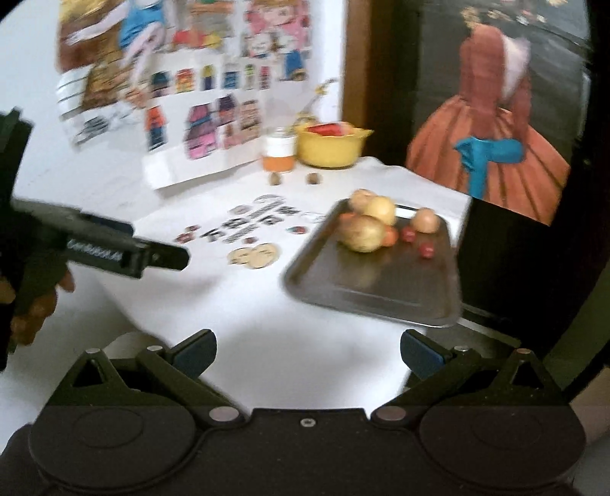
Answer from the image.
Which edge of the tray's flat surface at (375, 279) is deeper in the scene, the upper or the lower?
Upper
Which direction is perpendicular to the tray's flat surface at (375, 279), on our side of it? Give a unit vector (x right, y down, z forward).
x=-0.01, y=-0.86, z=-0.51
